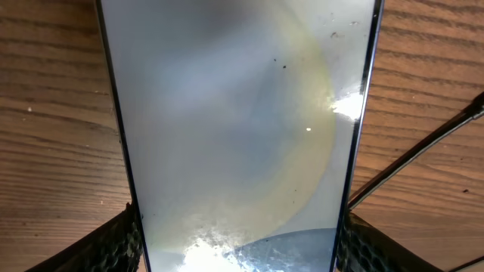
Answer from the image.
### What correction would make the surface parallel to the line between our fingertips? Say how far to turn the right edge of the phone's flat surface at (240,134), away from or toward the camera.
0 degrees.

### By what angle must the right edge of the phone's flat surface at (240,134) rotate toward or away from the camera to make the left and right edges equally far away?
Turn it 1 degree away from the camera.

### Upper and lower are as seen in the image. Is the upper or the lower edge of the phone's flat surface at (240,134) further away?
Lower.

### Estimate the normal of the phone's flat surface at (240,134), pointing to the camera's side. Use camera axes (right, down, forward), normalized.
(-0.01, 0.34, -0.94)

